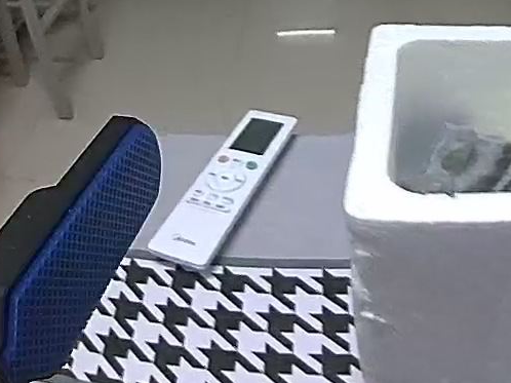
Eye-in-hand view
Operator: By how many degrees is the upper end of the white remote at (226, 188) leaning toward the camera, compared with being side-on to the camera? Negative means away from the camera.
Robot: -40
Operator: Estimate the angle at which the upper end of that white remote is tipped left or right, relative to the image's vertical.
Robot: Right by 34 deg.
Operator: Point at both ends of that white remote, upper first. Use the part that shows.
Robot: (280, 108) and (172, 268)
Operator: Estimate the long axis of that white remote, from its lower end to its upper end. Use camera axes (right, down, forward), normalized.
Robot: x=0.40, y=-0.65, z=0.65
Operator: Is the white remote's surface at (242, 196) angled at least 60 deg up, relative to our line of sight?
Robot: No.
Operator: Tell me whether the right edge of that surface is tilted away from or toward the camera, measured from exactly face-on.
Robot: Toward.
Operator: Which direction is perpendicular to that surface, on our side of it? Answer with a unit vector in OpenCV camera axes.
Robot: x=-0.12, y=-0.74, z=-0.67
